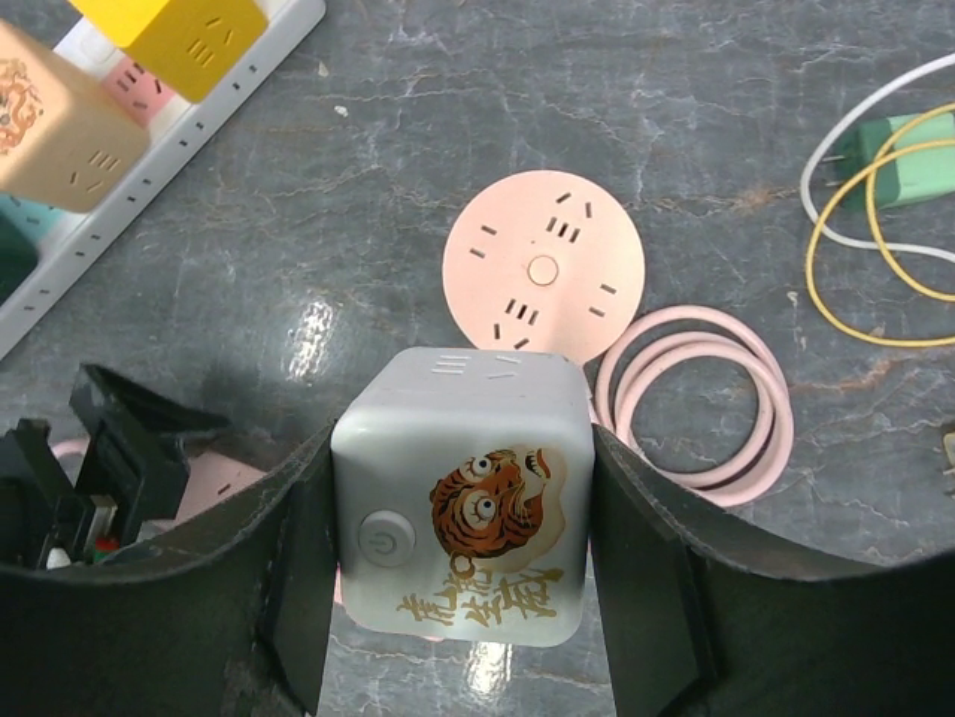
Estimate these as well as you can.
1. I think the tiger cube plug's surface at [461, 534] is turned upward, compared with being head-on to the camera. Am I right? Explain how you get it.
Normal (right, down, forward): [-0.09, 0.23, -0.97]
Result: No
